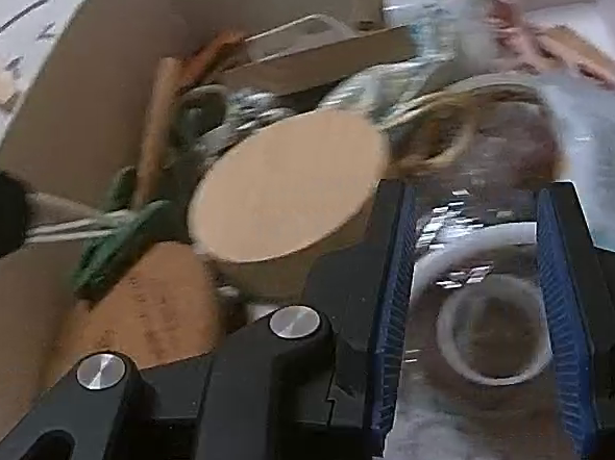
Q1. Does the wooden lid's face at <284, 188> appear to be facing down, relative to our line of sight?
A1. no

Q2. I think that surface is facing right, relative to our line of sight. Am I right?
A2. no

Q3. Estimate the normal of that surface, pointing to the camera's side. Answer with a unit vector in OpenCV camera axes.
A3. [-0.41, -0.65, -0.63]

